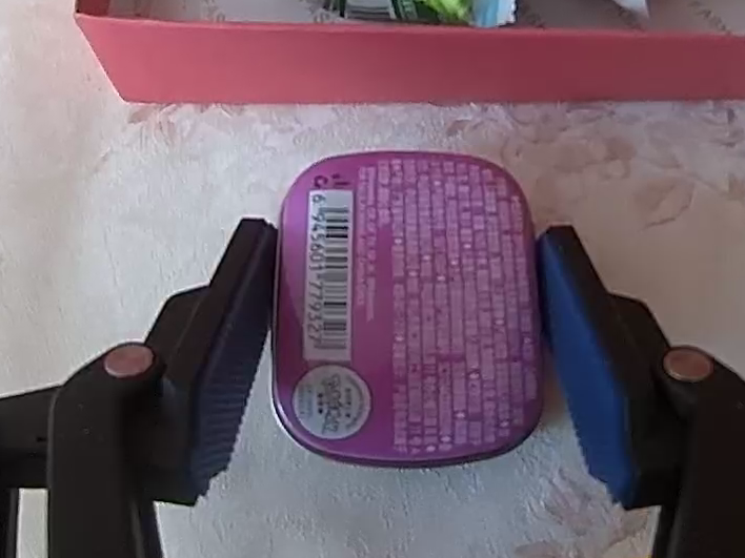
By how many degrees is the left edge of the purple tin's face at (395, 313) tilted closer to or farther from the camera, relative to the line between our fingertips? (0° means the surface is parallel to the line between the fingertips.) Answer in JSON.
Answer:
{"direction": "none", "degrees": 0}
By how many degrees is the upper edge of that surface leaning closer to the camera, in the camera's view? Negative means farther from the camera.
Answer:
-9
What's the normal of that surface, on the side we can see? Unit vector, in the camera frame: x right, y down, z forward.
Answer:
[-0.02, -0.21, -0.98]
